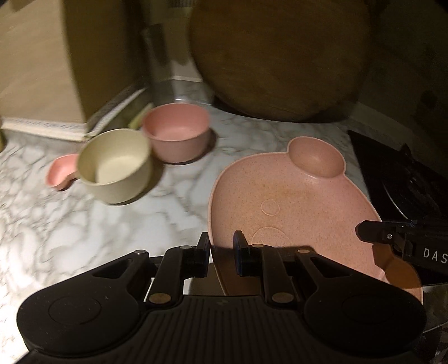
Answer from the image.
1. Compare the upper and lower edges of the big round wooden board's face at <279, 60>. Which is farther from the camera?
The lower edge.
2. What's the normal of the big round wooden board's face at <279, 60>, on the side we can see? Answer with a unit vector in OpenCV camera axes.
(0.04, 0.79, -0.61)
